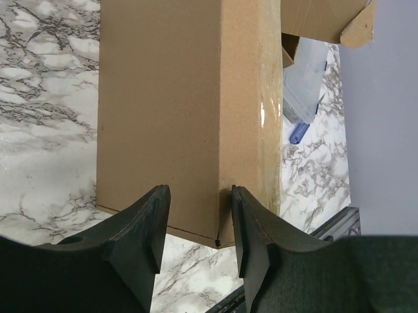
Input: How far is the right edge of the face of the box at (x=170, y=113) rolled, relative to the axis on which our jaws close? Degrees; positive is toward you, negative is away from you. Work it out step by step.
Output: Normal (right, down, forward): x=-0.71, y=-0.04, z=-0.70
Line between the fingertips: x=1.00, y=0.00, z=-0.01
Result: 45
